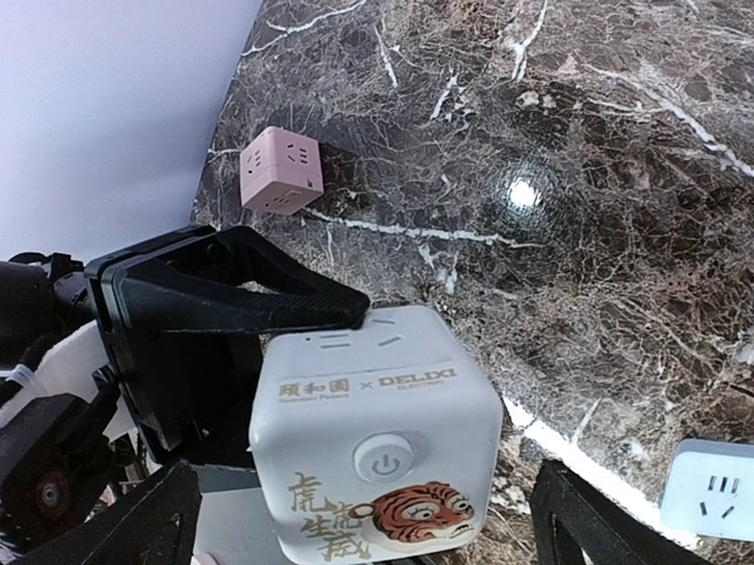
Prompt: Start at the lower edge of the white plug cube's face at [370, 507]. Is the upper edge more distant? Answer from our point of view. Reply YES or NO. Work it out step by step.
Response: Normal (right, down, forward): [0.14, 0.28, -0.95]
Result: NO

